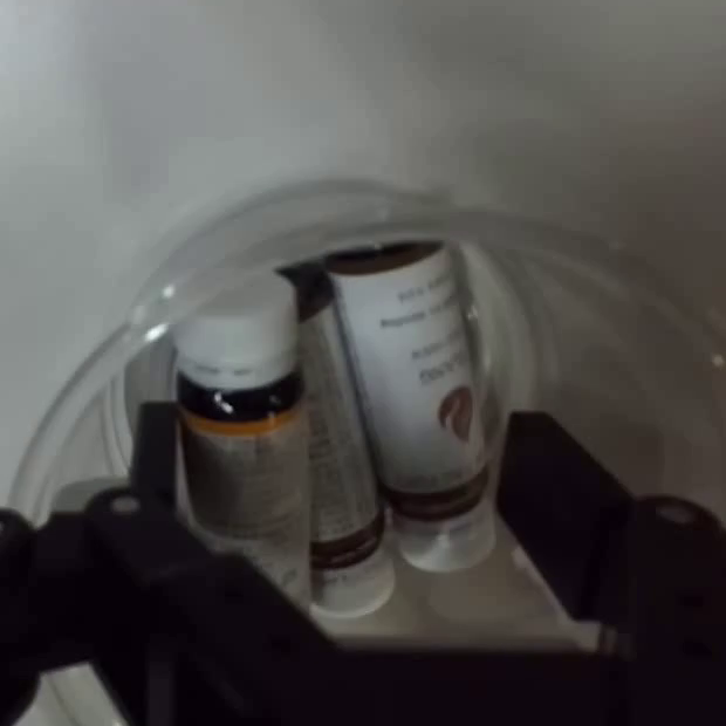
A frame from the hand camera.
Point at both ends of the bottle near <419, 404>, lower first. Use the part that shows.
<451, 571> and <388, 244>
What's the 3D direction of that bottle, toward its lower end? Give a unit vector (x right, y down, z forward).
(0.19, 0.89, 0.42)
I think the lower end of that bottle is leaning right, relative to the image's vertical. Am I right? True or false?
true
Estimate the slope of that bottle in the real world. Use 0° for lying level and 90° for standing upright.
0°
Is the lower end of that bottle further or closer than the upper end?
further
